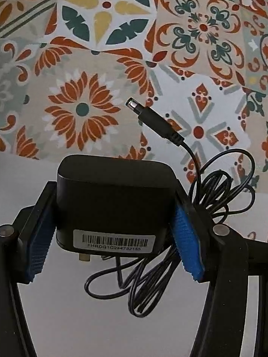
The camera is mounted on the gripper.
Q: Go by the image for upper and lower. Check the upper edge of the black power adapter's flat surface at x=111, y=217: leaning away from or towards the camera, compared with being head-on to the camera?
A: Towards the camera
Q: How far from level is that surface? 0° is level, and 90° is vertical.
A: 21 degrees
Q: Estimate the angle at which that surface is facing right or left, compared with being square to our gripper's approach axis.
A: 0 degrees
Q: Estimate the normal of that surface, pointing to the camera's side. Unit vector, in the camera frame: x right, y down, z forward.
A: [0.09, 0.40, -0.91]
